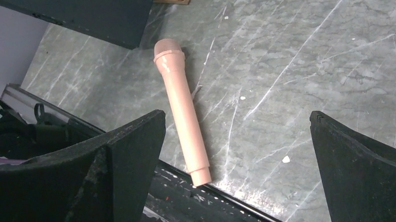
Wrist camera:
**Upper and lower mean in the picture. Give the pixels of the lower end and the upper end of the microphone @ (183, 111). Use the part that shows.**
(203, 184) and (163, 39)

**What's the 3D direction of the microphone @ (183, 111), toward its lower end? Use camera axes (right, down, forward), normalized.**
[0.27, 0.93, -0.25]

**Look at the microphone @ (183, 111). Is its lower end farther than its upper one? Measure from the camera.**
nope

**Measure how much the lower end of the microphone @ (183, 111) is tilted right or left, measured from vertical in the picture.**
15° right

